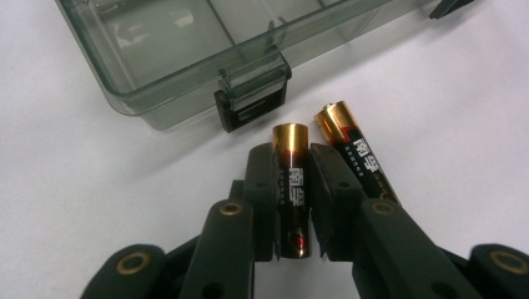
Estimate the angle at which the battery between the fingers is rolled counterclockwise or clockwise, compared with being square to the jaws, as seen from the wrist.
1 degree counterclockwise
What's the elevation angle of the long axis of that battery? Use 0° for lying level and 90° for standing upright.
2 degrees
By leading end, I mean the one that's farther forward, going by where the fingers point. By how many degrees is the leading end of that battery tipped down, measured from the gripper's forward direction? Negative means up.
-65
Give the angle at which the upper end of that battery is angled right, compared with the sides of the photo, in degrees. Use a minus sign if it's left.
-2
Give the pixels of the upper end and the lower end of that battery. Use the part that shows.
<291, 123> and <295, 258>
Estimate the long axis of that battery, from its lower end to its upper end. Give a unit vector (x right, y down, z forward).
x=-0.02, y=-0.99, z=0.13
